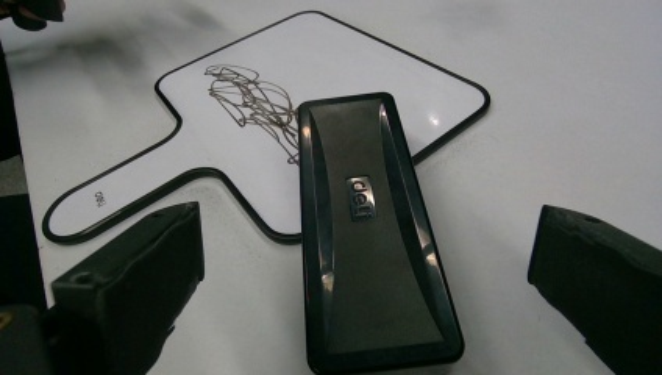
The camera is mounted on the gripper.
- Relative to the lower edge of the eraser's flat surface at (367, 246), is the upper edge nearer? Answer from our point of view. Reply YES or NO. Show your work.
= Normal (right, down, forward): [-0.13, -0.58, -0.80]
Result: NO
